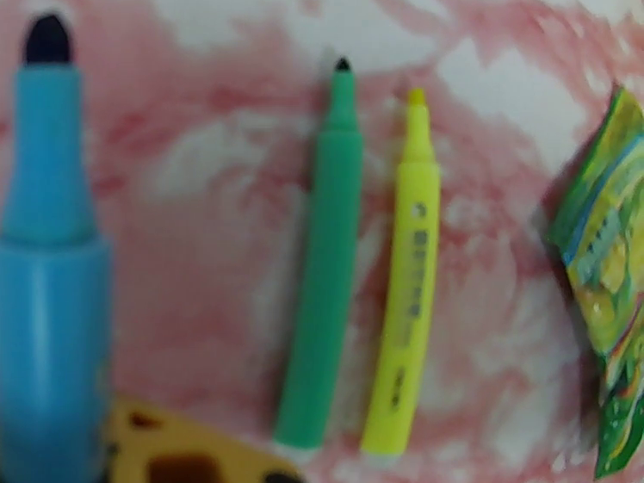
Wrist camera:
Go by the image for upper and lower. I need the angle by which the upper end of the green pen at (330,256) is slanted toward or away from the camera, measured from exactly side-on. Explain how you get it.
Ends: upper (340,57); lower (296,448)
Axis, lower to upper (right, down, forward): x=0.09, y=-0.99, z=0.09
Result: 4° away.

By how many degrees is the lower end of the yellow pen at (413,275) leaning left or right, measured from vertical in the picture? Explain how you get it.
Ends: lower (381,456); upper (417,89)
Result: 6° left.

